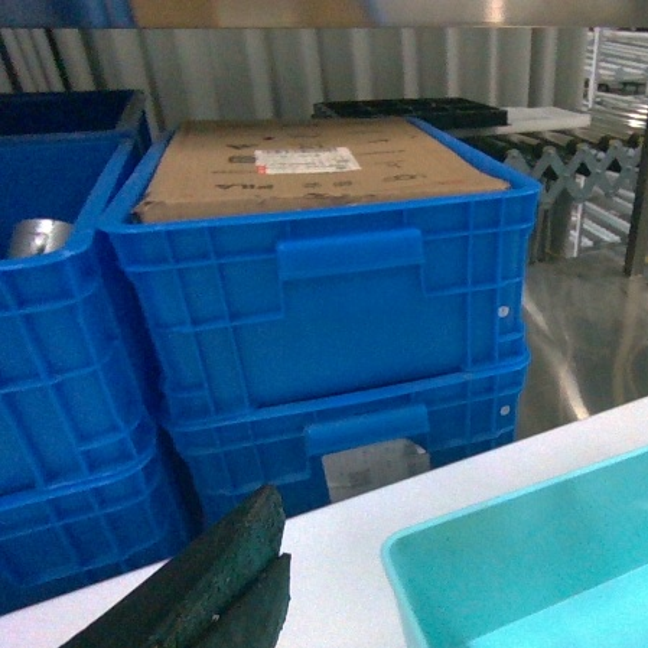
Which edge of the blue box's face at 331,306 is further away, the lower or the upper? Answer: The lower edge
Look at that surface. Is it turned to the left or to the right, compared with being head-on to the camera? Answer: To the right
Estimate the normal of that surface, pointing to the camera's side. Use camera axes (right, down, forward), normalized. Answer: [0.14, 0.45, -0.88]
